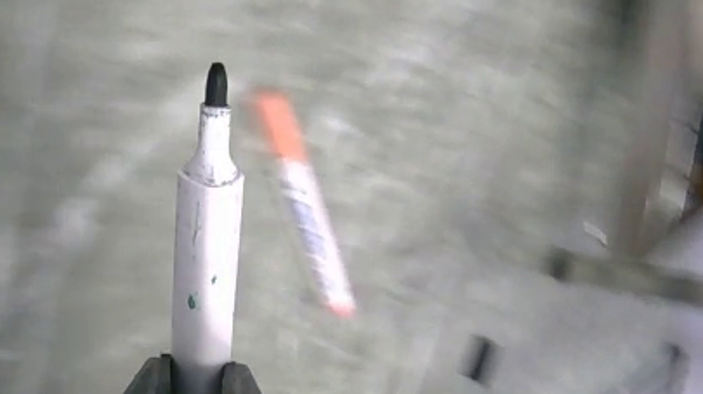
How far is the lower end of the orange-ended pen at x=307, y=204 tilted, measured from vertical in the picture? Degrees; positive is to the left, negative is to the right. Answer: -19
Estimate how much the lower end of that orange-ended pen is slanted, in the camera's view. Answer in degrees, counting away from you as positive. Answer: 31
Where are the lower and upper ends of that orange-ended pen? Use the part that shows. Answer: x=344, y=317 and x=268, y=89
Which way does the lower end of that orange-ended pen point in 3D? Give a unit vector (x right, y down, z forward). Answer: (0.24, 0.82, 0.51)
